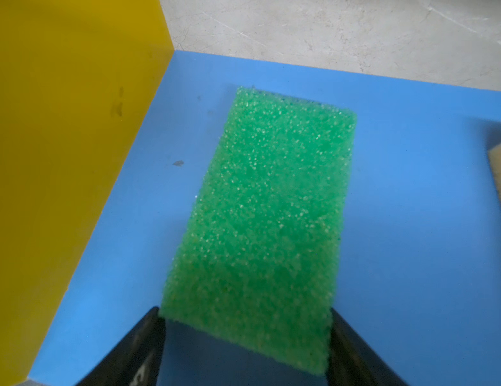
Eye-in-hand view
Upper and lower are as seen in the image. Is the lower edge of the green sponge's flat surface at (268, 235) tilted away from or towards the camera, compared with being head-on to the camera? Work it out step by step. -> Normal (right, down, forward): (-0.02, -0.38, -0.93)
Result: towards the camera
